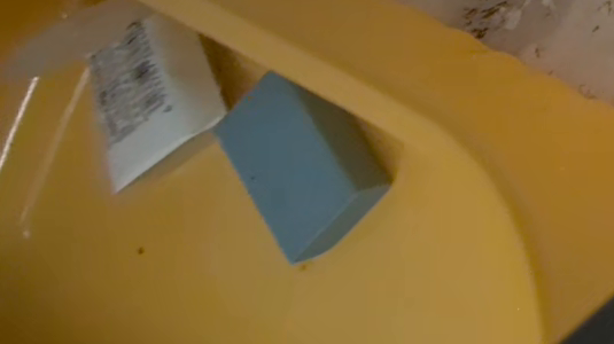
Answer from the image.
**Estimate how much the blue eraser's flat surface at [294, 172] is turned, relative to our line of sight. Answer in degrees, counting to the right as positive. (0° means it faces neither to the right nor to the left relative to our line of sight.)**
-50

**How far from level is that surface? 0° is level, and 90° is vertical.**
2 deg

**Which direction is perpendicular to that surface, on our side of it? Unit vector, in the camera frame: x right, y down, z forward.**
(-0.76, 0.10, -0.64)

